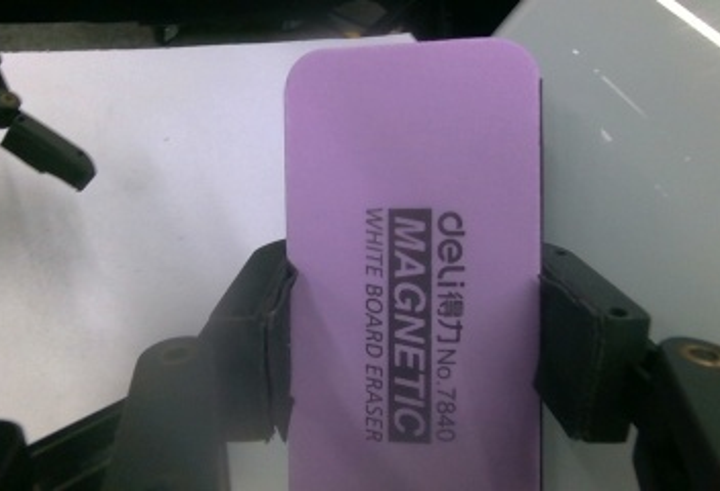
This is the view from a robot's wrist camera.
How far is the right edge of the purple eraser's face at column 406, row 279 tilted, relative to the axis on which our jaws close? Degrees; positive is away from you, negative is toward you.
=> -7
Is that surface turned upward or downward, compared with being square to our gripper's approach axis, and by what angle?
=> 16 deg upward
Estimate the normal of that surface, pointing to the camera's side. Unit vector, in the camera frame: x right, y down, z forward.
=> (-0.14, 0.04, -0.99)
